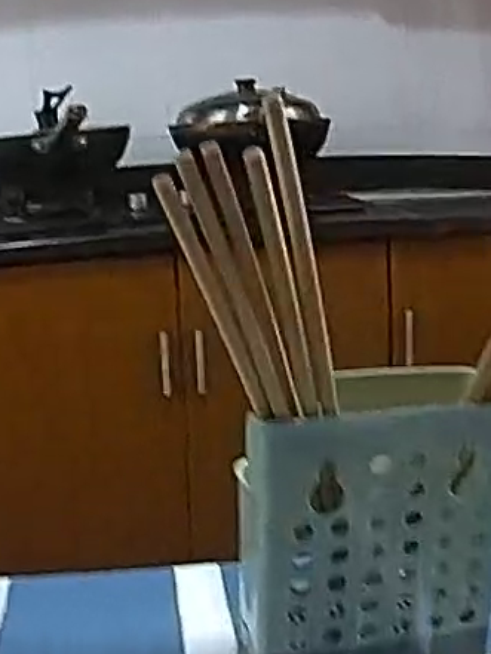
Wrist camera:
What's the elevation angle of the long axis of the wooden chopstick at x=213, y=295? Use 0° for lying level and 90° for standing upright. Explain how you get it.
Ends: upper x=158, y=173; lower x=265, y=417
Axis, lower to upper (right, down, forward): x=-0.31, y=-0.75, z=-0.58
Up: x=-0.02, y=-0.98, z=-0.18
Result: 59 degrees.
